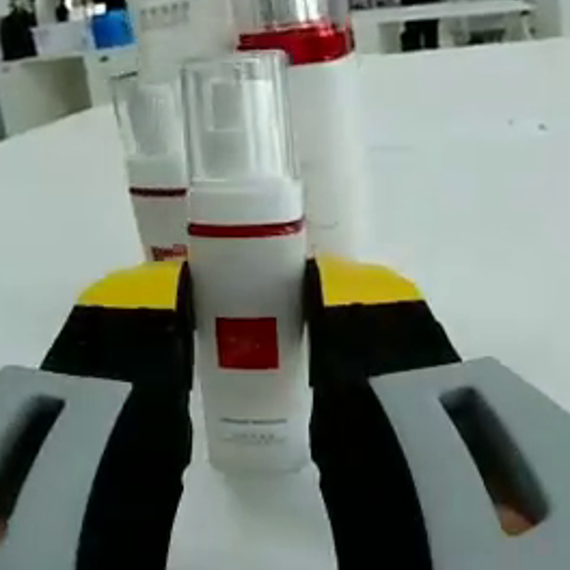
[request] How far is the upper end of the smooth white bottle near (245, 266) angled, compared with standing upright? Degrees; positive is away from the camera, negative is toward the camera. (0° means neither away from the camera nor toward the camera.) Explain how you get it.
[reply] Ends: upper (233, 54); lower (259, 473)
Axis, lower to upper (right, down, forward): x=-0.04, y=-0.92, z=-0.39
Up: x=-0.11, y=-0.81, z=-0.58
Result: 12
